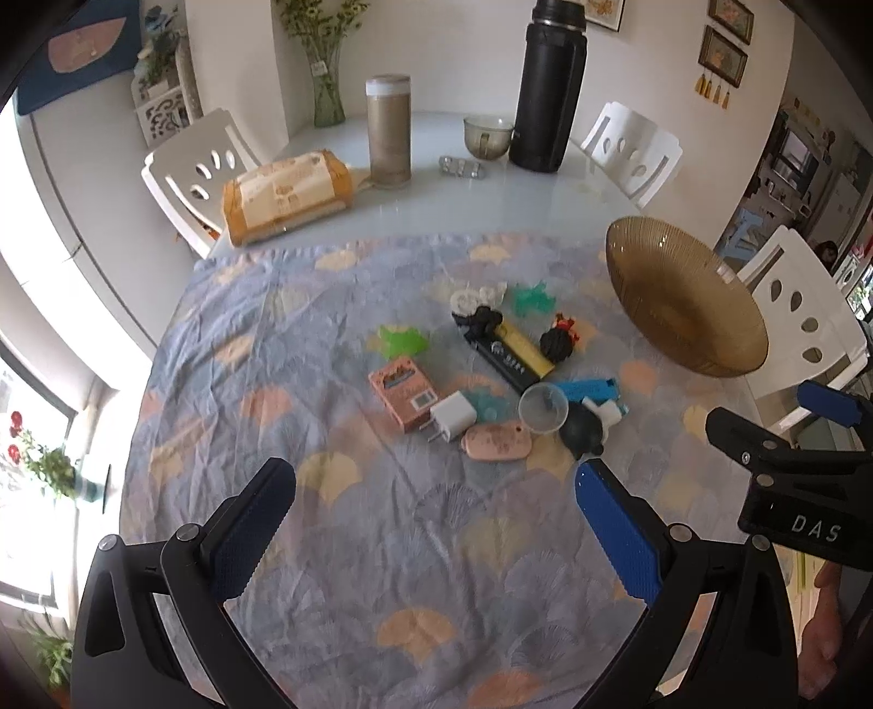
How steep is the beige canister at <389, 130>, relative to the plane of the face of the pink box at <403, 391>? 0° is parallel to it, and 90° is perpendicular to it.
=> 89 degrees
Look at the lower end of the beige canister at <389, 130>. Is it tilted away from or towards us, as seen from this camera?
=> away
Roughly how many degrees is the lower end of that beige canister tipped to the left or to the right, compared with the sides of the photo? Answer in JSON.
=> {"direction": "right", "degrees": 2}
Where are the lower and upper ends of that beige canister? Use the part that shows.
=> <391, 186> and <387, 74>
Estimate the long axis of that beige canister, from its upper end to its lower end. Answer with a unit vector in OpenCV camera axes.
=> x=-0.04, y=0.57, z=0.82
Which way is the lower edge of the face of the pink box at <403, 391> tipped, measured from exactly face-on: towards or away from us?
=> towards
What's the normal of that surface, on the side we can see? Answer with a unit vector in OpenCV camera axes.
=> x=0.01, y=-0.56, z=-0.83
